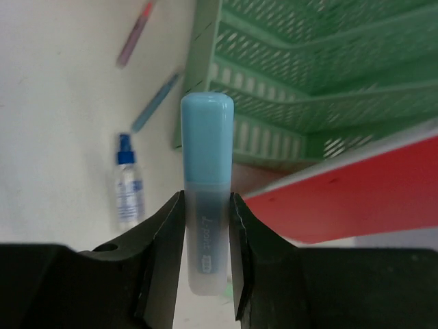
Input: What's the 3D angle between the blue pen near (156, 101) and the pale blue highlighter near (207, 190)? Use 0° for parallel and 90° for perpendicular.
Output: 54°.
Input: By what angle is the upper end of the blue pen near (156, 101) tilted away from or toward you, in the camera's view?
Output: 23° away.
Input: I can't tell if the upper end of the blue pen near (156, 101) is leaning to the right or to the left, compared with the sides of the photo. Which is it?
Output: Right.
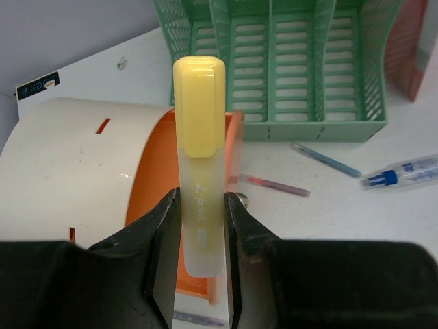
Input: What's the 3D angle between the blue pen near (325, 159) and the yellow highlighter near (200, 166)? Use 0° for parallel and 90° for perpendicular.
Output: 72°.
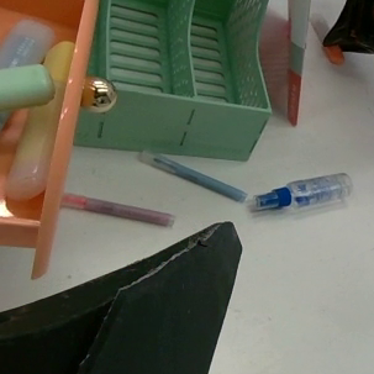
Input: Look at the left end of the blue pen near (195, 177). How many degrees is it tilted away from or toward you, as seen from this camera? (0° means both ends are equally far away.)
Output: 4° away.
